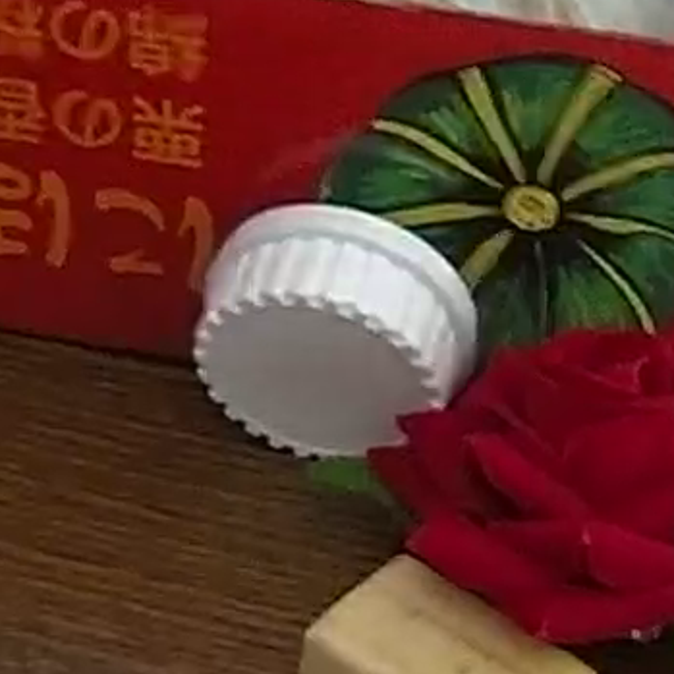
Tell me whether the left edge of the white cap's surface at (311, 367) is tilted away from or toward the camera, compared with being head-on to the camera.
Away from the camera.
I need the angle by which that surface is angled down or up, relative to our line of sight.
39° down.
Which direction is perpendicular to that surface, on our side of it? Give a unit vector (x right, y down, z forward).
x=-0.27, y=0.59, z=-0.76
